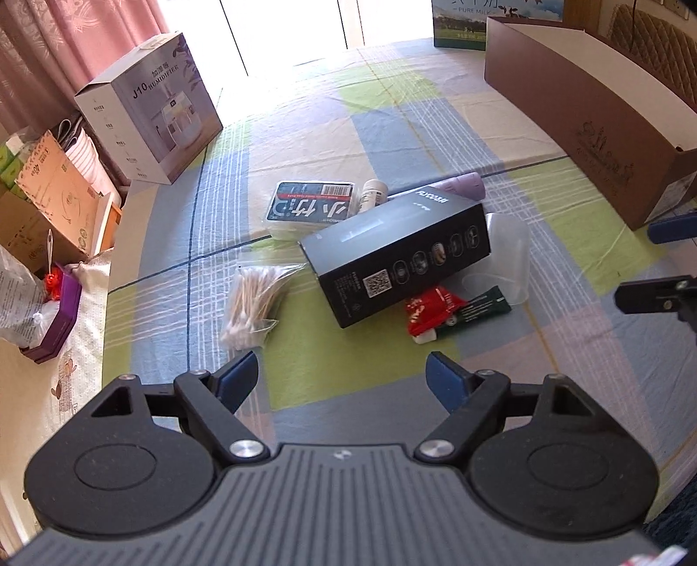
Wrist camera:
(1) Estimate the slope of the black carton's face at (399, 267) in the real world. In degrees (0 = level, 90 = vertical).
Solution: 57°
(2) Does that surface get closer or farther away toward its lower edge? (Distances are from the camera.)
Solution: Farther away
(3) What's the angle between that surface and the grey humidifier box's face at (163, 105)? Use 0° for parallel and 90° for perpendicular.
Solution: 51°
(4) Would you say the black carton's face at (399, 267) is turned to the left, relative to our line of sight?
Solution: Nope
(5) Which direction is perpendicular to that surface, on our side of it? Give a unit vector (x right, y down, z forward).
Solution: (0.29, 0.36, -0.89)
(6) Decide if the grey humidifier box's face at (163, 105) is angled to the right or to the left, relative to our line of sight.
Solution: To the right
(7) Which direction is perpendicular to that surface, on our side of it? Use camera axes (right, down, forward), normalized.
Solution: (0.91, 0.28, -0.30)
